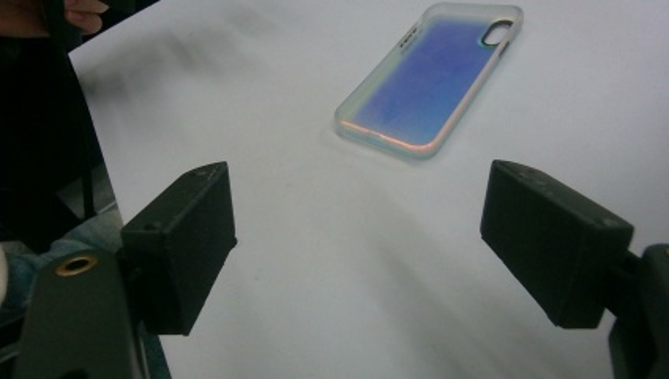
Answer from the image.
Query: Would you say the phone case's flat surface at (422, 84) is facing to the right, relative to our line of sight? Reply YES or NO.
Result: NO
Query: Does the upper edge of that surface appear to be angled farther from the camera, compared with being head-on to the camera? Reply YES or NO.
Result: YES
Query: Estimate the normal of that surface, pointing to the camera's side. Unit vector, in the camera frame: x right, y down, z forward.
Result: [-0.26, -0.58, -0.77]
